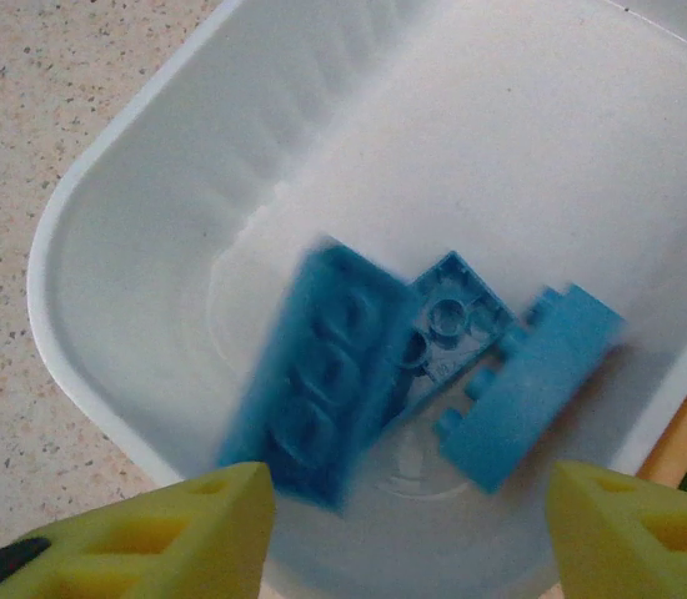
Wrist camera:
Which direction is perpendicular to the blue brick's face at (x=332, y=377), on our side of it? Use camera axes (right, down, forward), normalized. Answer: [0.31, -0.08, -0.95]
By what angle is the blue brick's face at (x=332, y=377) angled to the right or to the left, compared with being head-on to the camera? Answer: right by 17 deg
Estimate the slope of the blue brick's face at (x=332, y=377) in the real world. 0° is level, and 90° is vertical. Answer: 33 deg
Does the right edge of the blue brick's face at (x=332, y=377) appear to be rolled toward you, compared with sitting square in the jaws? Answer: no
